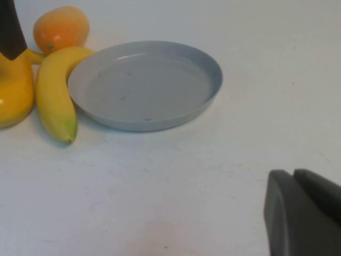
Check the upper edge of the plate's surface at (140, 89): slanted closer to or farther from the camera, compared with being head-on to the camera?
Farther.
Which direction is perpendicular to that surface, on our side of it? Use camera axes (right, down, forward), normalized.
x=0.00, y=-0.72, z=-0.70
